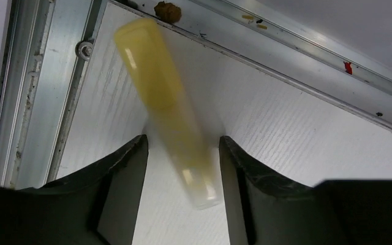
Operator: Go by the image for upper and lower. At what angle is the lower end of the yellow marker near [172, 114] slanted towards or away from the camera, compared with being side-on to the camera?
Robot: 19 degrees away
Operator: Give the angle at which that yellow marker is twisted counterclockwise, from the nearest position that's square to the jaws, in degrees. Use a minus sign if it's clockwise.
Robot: 24
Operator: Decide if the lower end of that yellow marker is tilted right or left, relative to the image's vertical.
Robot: right
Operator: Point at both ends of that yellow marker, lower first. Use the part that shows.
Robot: [210, 206] and [133, 21]
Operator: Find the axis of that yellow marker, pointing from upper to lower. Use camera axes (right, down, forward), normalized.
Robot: [0.34, 0.88, 0.34]
